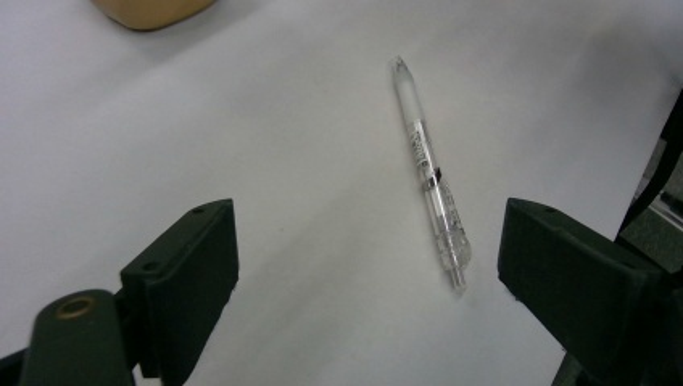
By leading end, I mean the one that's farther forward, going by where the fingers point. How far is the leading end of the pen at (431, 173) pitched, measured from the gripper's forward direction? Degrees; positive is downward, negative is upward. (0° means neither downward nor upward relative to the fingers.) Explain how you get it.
Ends: upper (395, 58); lower (466, 290)
Axis, lower to upper (right, down, forward): (-0.17, -0.90, 0.39)
Fingers: (0.00, -0.30, 0.95)
Result: -49

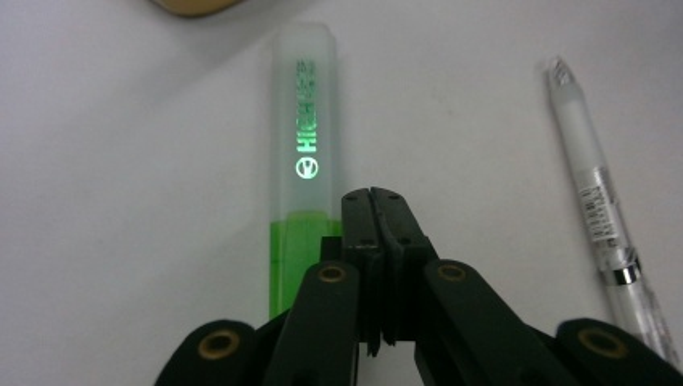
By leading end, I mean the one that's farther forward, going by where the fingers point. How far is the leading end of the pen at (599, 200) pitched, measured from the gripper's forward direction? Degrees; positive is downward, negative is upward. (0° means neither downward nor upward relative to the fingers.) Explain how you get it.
Ends: upper (552, 60); lower (654, 364)
Axis, lower to upper (right, down, forward): (-0.07, -0.94, 0.33)
Fingers: (0.00, -0.30, 0.95)
Result: -53

